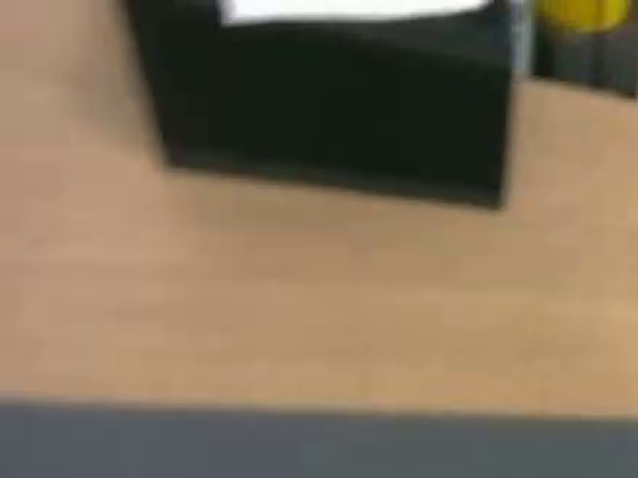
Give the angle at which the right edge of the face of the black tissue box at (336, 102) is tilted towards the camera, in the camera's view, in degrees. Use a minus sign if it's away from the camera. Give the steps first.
Normal (right, down, forward): [-0.08, 0.72, -0.69]
Result: 6

